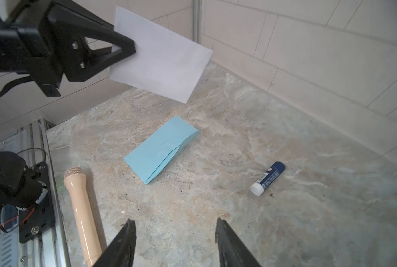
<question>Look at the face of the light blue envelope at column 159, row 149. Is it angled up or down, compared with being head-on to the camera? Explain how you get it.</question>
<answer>Normal (right, down, forward): (0.02, -0.63, -0.77)
Result: Up</answer>
